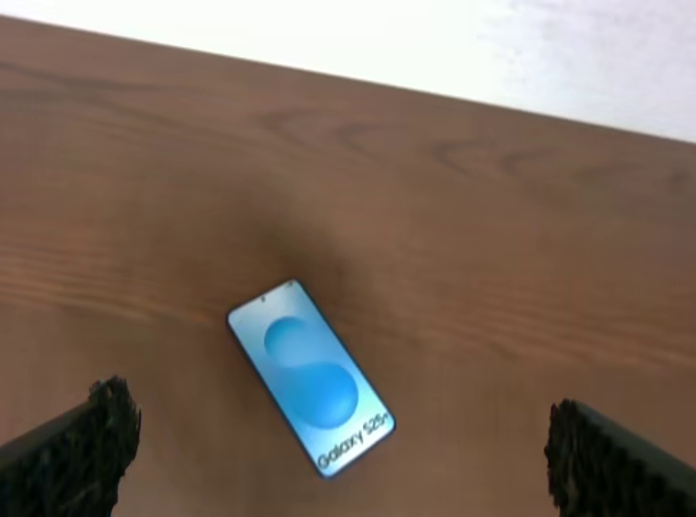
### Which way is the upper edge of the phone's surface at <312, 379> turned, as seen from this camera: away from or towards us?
Away

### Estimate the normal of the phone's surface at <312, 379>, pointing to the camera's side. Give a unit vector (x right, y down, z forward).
[0.18, -0.49, -0.85]

